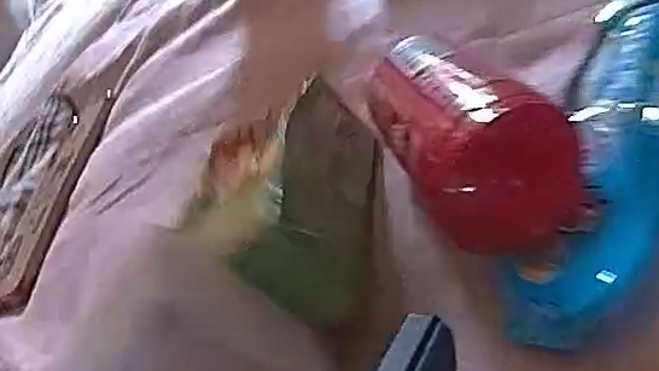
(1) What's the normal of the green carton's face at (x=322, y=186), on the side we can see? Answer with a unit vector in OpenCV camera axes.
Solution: (0.78, -0.42, -0.47)
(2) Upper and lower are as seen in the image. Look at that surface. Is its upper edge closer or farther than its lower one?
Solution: Farther.
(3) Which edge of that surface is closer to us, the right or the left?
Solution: Left.
